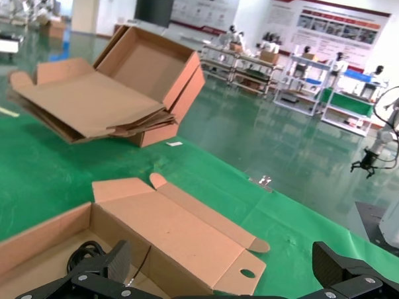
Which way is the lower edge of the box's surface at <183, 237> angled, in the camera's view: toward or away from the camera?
Toward the camera

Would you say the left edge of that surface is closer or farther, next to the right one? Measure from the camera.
Closer

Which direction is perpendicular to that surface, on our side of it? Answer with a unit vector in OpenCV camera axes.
x=0.39, y=-0.91, z=-0.16

